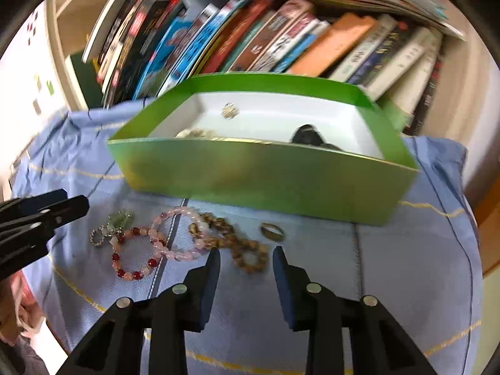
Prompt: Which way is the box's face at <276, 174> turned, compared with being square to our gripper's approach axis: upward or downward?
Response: down

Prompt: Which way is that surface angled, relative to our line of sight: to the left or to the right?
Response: left

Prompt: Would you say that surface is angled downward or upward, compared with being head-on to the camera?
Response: down

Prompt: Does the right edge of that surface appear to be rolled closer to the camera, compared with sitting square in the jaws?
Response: yes

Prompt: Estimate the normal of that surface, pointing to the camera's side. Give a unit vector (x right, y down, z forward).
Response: [-0.21, 0.73, -0.65]

